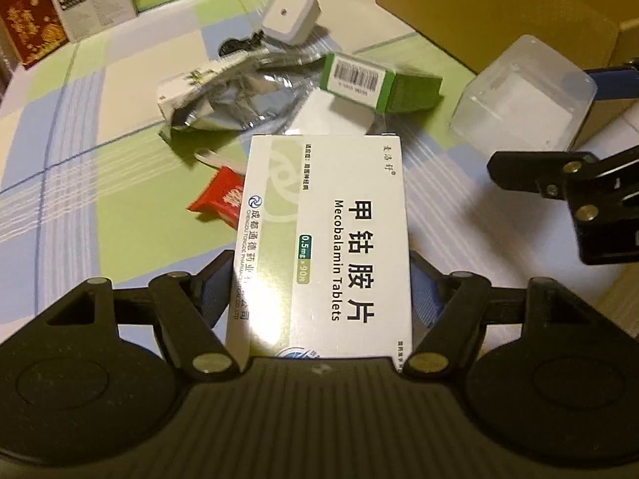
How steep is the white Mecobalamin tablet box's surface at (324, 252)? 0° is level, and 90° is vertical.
10°

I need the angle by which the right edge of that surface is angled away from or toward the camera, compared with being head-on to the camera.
toward by 2°

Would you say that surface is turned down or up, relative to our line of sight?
up

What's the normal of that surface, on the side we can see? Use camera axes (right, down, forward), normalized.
(-0.04, -0.34, -0.94)

